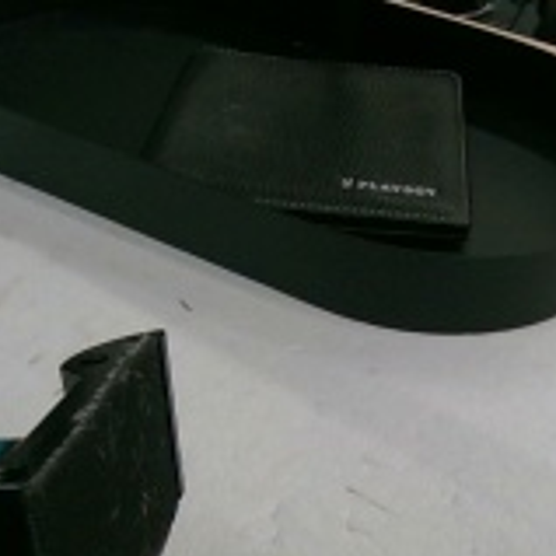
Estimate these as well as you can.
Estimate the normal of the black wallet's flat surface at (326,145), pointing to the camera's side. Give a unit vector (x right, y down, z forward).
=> x=0.00, y=-0.74, z=-0.67
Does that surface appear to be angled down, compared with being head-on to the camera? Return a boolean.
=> False
